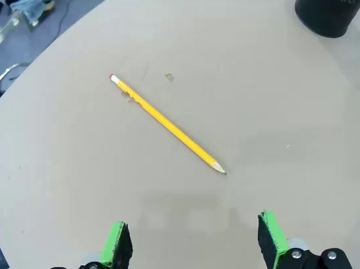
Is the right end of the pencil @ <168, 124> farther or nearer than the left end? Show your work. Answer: Ends: right <225, 175>; left <109, 75>
Axis, left to right (right, down, forward): x=0.73, y=0.63, z=-0.28
Result: nearer
